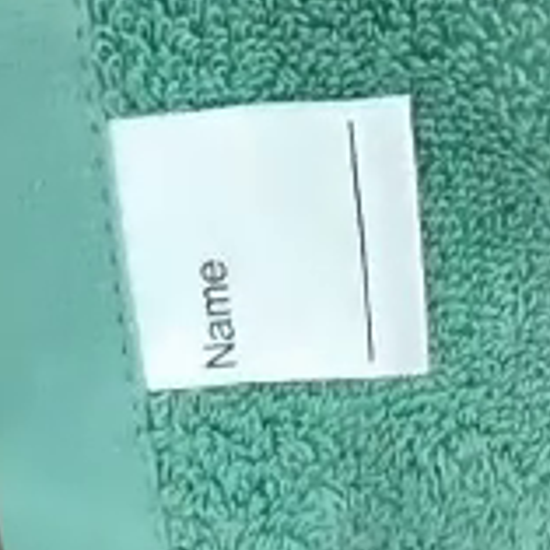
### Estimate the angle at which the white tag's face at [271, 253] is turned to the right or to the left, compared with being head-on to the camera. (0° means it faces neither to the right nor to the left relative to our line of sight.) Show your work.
Normal (right, down, forward): (0.06, 0.37, -0.93)
Result: Right by 4°

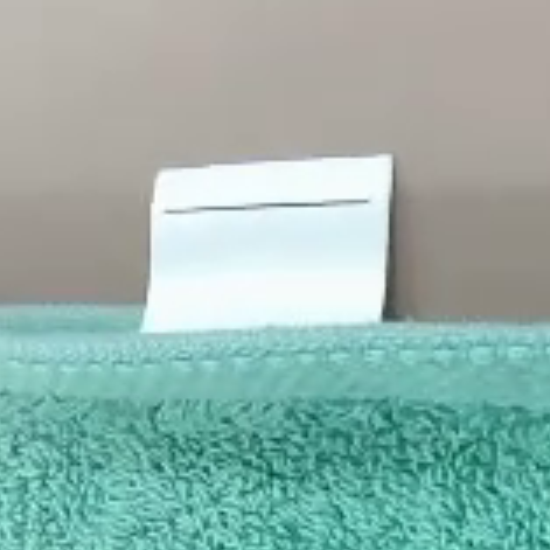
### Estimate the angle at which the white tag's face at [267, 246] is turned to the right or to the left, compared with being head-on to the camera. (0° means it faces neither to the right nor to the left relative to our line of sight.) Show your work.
Normal (right, down, forward): (-0.44, -0.08, -0.89)
Result: Left by 27°

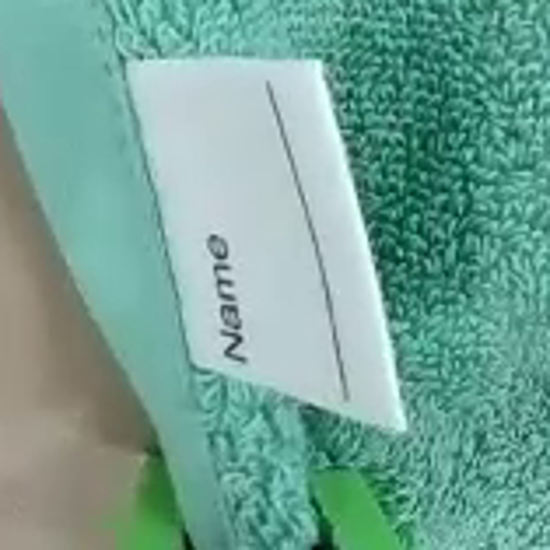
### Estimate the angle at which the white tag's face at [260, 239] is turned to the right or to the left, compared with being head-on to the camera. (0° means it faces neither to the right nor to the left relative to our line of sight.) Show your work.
Normal (right, down, forward): (-0.43, 0.43, -0.79)
Result: Left by 29°

